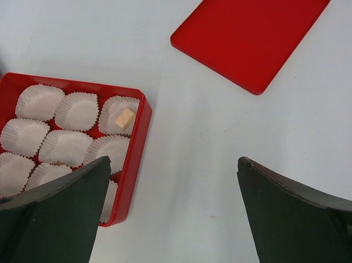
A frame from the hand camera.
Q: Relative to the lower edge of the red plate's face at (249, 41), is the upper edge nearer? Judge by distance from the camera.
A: no
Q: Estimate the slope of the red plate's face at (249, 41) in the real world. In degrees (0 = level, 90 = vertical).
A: 0°
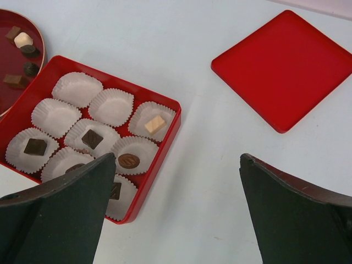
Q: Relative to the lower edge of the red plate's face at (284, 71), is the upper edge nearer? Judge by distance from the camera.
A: no
